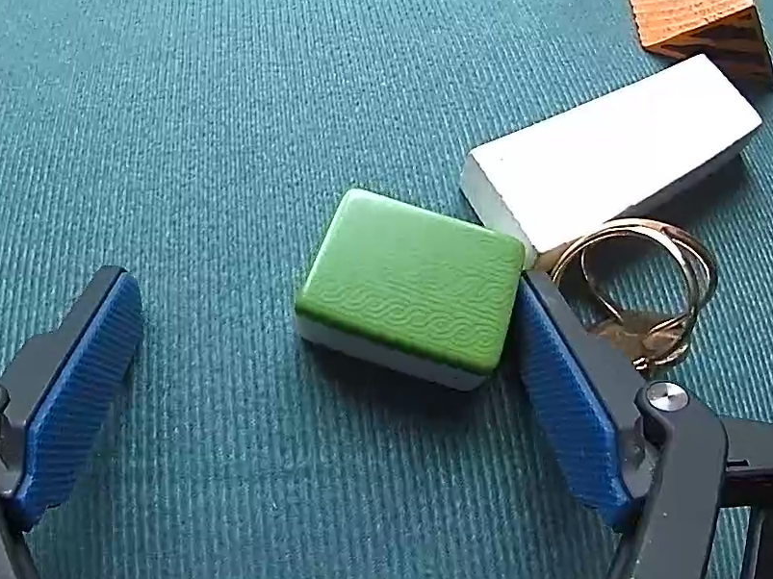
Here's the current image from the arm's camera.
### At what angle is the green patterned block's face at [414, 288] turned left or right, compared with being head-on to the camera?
9° right

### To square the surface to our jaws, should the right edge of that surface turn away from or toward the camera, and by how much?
turn it 1° away from the camera

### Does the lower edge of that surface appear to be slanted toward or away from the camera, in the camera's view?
toward the camera

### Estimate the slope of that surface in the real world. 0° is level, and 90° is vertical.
3°

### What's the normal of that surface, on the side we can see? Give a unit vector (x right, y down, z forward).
x=0.10, y=-0.33, z=-0.94

